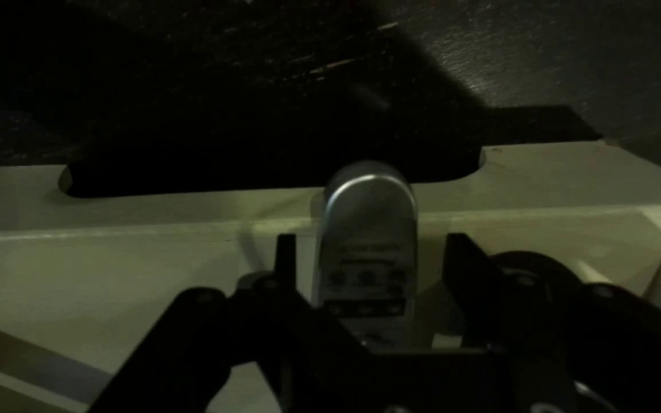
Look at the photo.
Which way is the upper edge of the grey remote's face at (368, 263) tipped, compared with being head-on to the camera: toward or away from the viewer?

toward the viewer

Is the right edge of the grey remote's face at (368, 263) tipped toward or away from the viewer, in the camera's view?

away from the viewer

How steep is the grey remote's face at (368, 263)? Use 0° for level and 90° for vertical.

3°

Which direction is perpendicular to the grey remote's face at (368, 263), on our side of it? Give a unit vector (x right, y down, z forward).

x=0.08, y=0.40, z=-0.91

